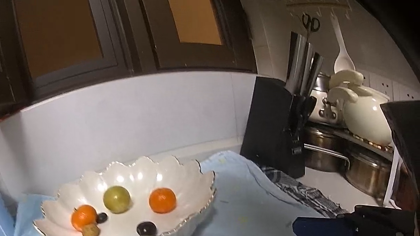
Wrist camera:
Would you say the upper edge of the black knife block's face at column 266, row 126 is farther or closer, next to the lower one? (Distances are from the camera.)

Closer

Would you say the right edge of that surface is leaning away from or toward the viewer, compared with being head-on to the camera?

Toward the viewer

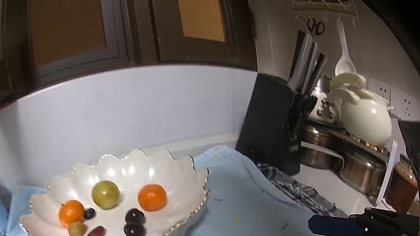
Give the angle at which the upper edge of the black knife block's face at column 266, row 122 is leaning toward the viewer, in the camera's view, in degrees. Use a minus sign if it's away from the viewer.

6

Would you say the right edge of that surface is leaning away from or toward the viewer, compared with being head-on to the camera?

Toward the viewer

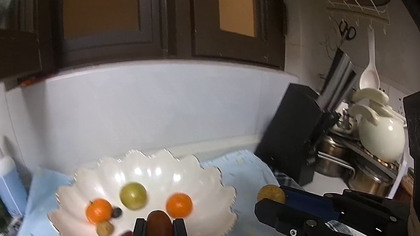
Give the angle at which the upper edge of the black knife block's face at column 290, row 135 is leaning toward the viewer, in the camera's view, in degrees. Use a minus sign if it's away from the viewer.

7

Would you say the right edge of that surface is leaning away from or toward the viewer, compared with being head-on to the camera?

Toward the viewer

